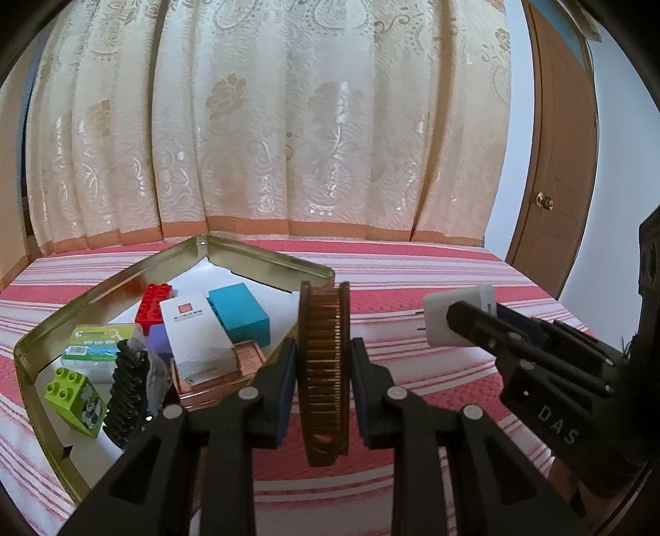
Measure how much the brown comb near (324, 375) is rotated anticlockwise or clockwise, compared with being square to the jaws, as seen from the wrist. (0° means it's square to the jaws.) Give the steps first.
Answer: Ends: upper (322, 282); lower (326, 467)
Axis, lower to upper (right, down, forward): x=-0.03, y=-0.95, z=0.32
Fingers: x=-0.04, y=-0.21, z=0.98
Result: anticlockwise by 2 degrees
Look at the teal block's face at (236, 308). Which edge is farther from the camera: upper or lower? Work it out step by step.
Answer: Normal (right, down, forward): x=0.12, y=-0.88, z=-0.46
Result: the upper edge
